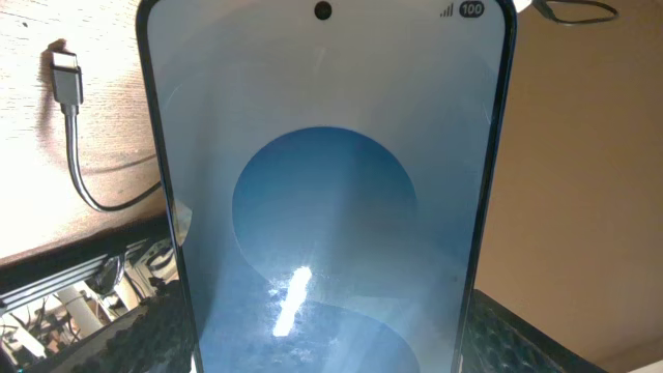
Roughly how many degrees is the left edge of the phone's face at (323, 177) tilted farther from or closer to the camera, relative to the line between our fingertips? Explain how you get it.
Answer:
Normal (right, down, forward): [0.00, 0.33, -0.94]
Line between the fingertips: [1.00, 0.01, 0.00]
Result: 0 deg
